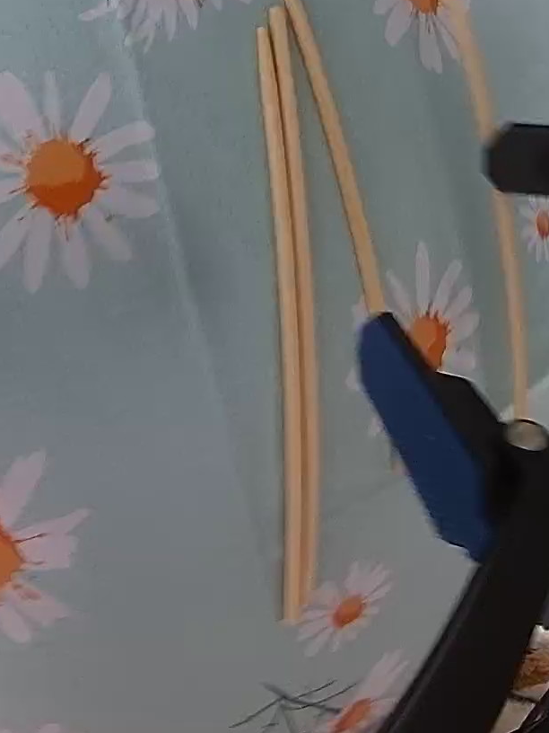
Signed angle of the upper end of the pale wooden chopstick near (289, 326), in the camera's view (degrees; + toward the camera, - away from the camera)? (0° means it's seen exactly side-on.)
13
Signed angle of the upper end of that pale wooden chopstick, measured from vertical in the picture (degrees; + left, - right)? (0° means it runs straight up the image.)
3
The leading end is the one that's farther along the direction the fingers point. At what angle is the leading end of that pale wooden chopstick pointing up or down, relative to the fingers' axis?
Up by 67°
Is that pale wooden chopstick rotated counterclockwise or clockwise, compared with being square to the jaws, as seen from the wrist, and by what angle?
Counterclockwise by 5°
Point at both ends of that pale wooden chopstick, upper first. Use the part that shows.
(260, 27) and (292, 620)
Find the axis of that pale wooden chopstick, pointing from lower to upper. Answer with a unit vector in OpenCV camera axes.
[-0.06, -0.97, -0.24]
